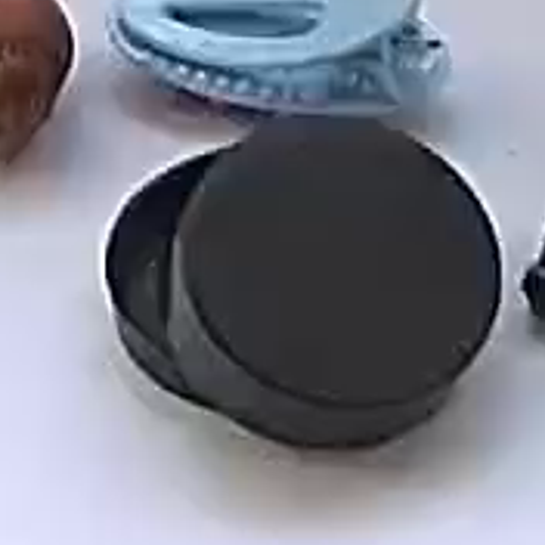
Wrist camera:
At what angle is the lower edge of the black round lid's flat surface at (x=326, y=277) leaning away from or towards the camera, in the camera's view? Towards by 23°.
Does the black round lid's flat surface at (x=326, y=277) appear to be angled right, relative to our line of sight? Yes.
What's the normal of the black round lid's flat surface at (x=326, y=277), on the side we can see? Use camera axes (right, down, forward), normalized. x=0.14, y=-0.39, z=-0.91
